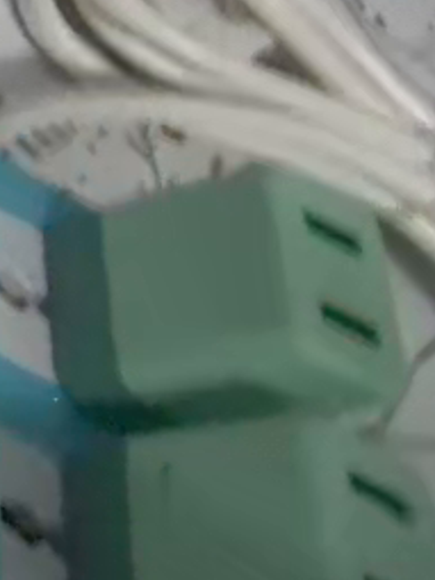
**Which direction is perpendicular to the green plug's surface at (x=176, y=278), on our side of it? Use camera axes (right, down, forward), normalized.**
(-0.60, -0.37, -0.71)

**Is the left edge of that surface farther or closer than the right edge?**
farther

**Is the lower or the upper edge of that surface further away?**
upper

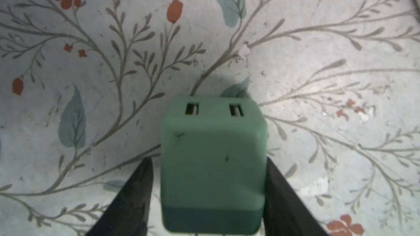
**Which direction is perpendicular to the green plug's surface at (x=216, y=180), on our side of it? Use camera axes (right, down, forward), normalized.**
(-0.02, 0.42, -0.91)

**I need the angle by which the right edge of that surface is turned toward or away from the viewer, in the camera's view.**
0 degrees

